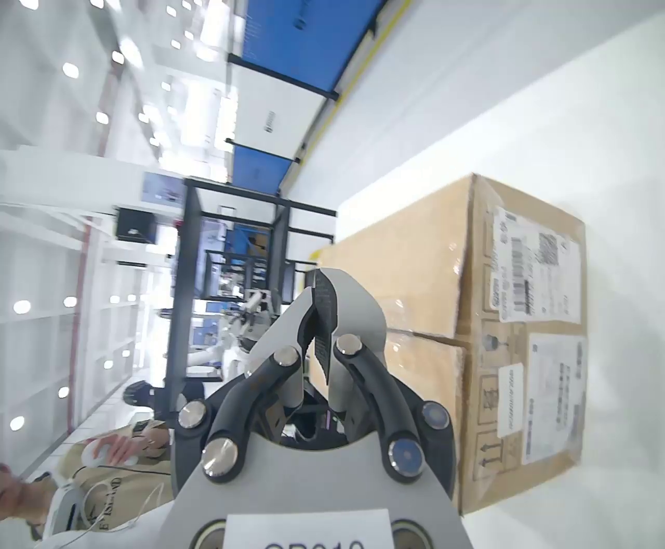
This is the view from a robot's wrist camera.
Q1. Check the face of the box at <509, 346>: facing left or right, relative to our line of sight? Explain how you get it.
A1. Normal (right, down, forward): [0.38, -0.04, -0.92]
Result: Right.

